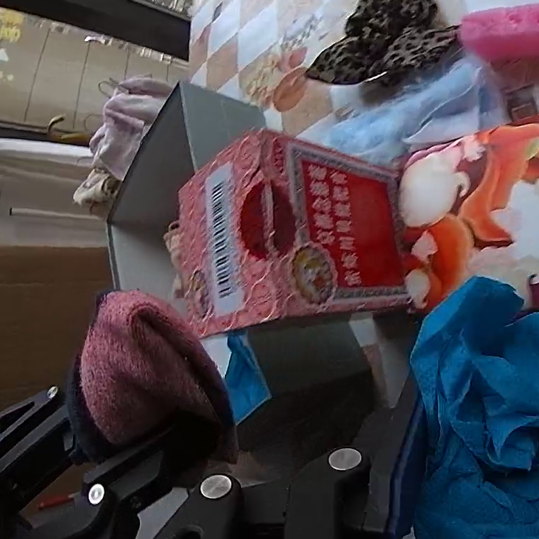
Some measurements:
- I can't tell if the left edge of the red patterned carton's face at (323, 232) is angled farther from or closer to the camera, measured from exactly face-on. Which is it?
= Closer
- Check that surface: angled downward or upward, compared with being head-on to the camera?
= Up
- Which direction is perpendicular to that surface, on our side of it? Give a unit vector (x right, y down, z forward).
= x=0.59, y=-0.22, z=-0.78
